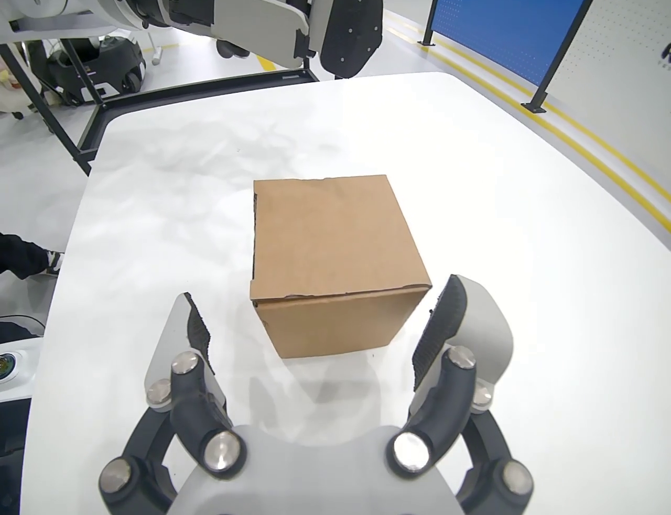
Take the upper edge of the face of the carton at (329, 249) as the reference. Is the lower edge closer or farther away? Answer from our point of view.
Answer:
Closer.
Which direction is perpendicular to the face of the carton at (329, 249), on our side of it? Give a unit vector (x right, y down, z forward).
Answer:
x=0.05, y=-0.56, z=-0.83
